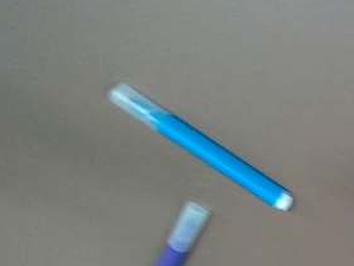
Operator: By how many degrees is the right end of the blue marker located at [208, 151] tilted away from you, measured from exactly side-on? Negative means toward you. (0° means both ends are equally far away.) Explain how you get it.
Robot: Ends: right [291, 205]; left [111, 88]
Axis, left to right (right, down, forward): [0.79, 0.53, -0.30]
Result: -15
